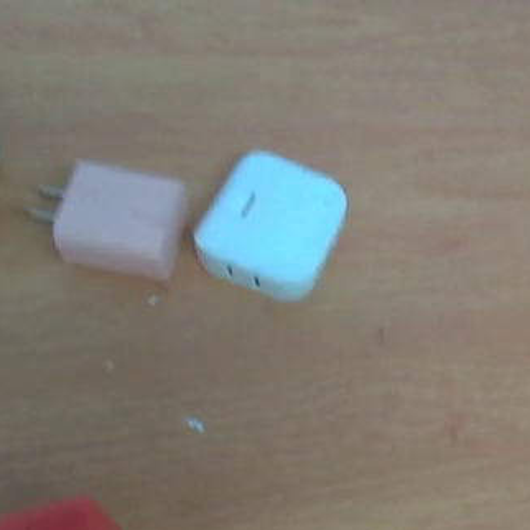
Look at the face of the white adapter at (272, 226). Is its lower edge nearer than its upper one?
Yes.

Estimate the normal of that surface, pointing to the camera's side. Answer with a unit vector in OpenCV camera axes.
(0.01, -0.55, -0.83)

